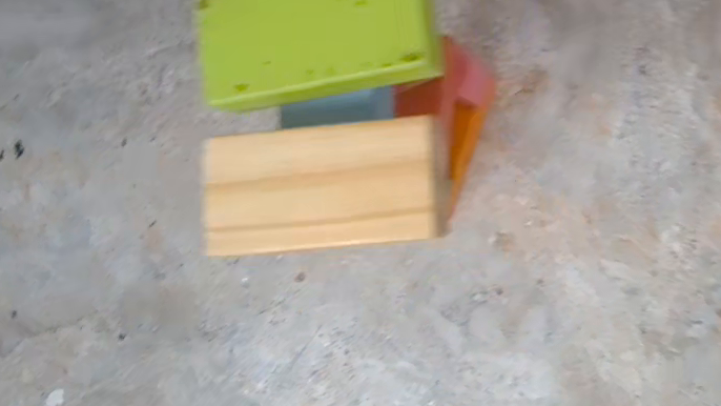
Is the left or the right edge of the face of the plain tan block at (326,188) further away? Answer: left
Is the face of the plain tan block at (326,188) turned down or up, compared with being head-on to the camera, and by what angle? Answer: 1° up
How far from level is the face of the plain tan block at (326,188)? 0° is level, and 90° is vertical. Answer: 0°
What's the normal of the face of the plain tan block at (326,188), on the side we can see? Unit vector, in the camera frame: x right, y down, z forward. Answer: x=-0.39, y=0.00, z=-0.92
